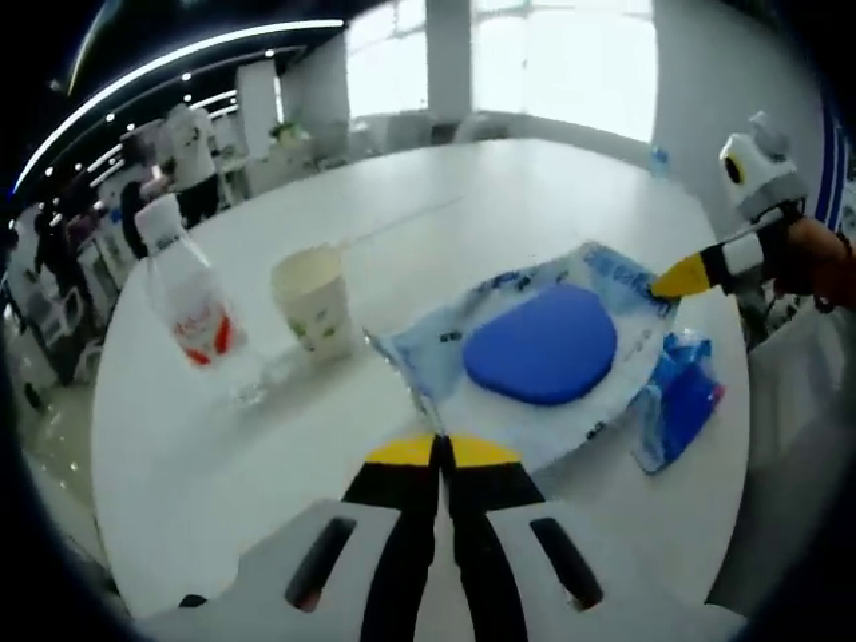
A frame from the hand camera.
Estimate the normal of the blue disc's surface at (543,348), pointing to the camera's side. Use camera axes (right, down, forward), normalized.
x=-0.03, y=-0.72, z=-0.69
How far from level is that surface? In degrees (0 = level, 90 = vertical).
1°
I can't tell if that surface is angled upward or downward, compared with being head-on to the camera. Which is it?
up
